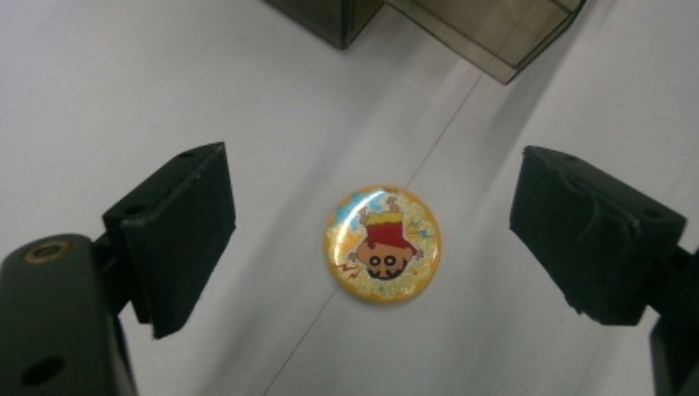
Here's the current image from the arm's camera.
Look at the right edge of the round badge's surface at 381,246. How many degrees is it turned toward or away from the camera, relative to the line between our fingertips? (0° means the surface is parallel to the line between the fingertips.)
Away by 2 degrees.
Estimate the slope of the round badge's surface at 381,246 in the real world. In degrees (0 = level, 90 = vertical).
1 degree.
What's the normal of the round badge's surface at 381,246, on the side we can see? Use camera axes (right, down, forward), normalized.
(0.04, -0.24, -0.97)
